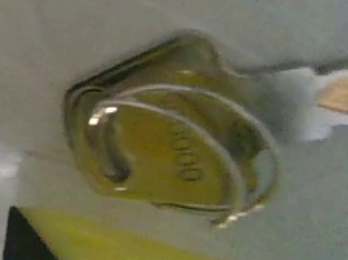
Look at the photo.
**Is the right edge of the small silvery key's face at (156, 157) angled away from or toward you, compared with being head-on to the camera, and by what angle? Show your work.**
Normal (right, down, forward): x=0.10, y=0.46, z=-0.88
Result: away by 5 degrees

